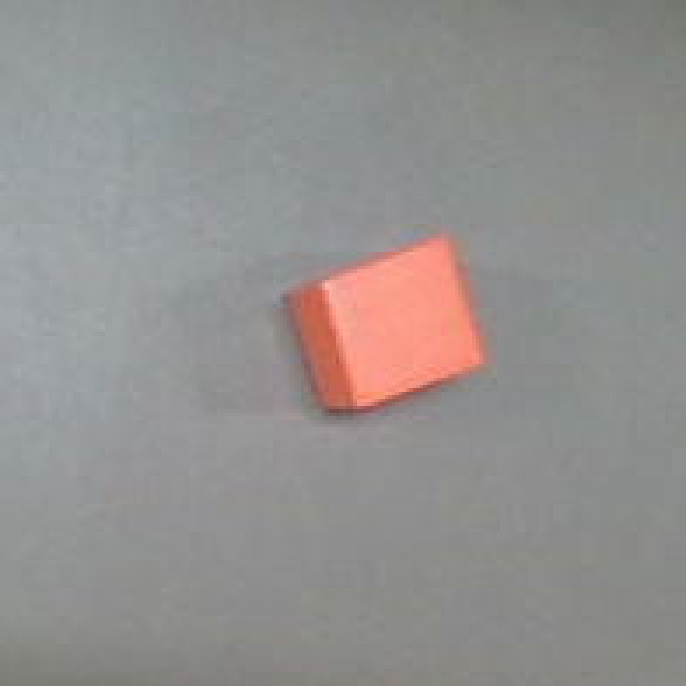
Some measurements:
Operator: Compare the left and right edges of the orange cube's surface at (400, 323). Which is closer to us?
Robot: The left edge.
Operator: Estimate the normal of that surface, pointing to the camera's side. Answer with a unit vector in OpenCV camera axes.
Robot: x=0.30, y=0.03, z=-0.95
